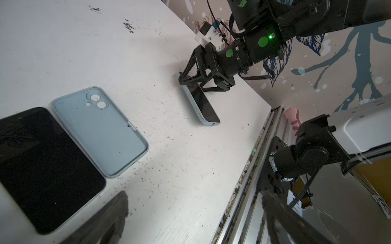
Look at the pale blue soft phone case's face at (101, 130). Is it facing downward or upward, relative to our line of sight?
upward
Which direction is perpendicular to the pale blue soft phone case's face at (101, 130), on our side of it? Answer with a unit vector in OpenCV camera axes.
(0.43, -0.54, -0.72)
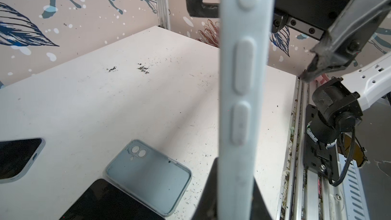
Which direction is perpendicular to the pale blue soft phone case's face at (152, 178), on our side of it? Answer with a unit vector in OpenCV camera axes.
(0.00, -0.67, -0.74)
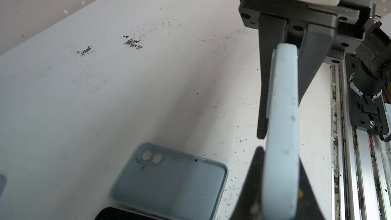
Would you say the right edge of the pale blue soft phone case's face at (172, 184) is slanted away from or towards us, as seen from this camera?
towards us
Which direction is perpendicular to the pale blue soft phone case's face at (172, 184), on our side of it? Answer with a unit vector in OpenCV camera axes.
(-0.17, -0.52, -0.84)
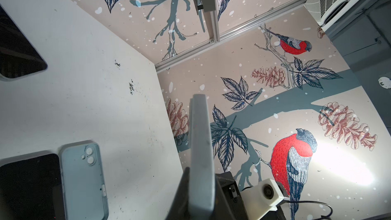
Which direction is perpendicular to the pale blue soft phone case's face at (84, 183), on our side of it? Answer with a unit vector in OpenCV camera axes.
(0.92, -0.35, -0.19)
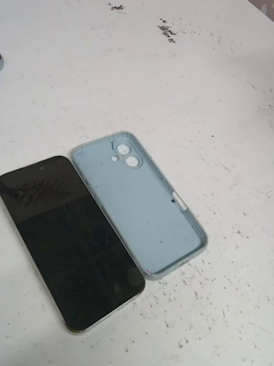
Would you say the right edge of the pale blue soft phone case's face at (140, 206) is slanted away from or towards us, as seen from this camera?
away from us
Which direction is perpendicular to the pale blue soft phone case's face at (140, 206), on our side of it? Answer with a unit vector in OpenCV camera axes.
(0.20, -0.62, -0.76)
